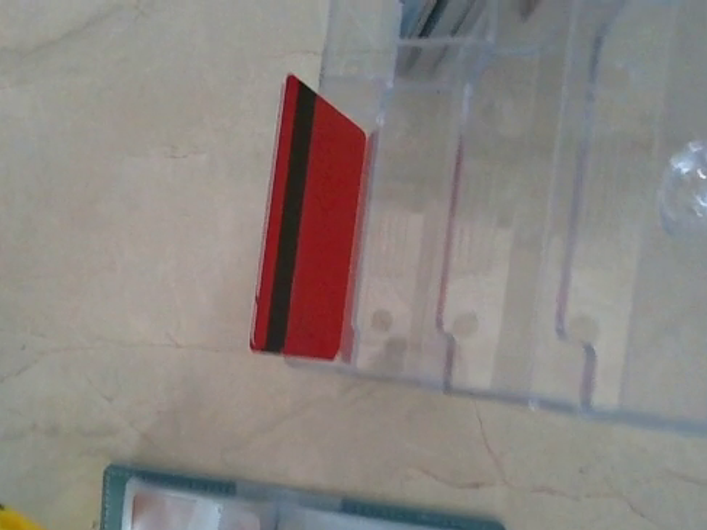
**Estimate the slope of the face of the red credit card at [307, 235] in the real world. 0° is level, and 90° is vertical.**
67°

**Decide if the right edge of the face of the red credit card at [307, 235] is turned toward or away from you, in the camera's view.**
Away from me

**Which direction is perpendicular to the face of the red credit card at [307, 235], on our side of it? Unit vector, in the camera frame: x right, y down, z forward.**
[0.88, 0.03, -0.48]

